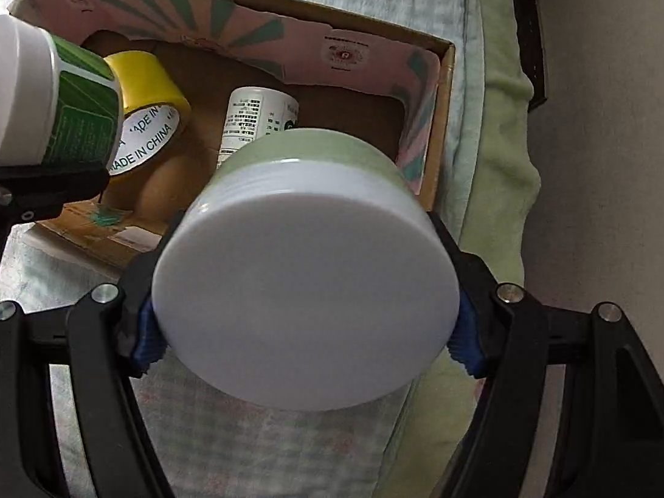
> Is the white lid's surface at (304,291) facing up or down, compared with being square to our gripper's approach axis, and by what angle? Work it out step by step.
Normal (right, down, forward): [0.06, 0.46, -0.89]
Fingers: [-0.07, -0.56, 0.82]
Result: 7° up
